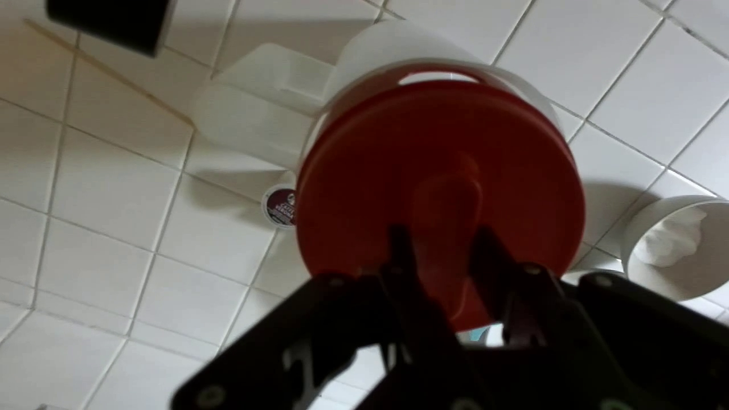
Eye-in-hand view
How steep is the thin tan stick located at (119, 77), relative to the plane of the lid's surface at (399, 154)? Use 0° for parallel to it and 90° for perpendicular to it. 3 degrees
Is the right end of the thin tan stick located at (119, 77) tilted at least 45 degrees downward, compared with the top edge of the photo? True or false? False
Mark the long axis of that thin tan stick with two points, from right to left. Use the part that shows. (195, 124) and (24, 19)
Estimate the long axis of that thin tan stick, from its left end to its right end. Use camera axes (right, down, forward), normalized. (0.80, 0.51, 0.31)
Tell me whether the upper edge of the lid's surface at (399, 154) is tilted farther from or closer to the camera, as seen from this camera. Closer
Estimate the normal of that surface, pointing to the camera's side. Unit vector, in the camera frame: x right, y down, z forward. (-0.04, 0.50, -0.86)
